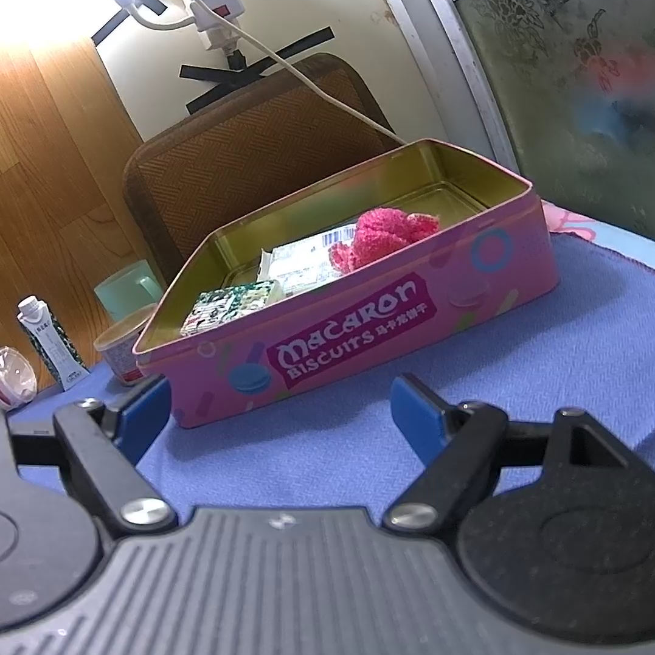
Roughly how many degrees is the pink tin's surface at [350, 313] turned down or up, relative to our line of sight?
29 degrees down.

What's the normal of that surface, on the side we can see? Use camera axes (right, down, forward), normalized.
x=0.05, y=0.51, z=-0.86

